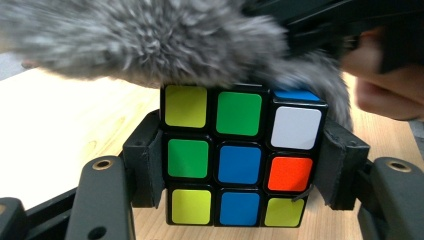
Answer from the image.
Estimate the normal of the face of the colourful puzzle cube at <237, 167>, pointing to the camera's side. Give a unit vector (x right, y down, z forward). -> x=-0.04, y=0.21, z=-0.98
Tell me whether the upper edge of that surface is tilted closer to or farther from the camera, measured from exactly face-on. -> Closer
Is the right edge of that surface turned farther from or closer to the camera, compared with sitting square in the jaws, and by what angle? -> 2 degrees closer
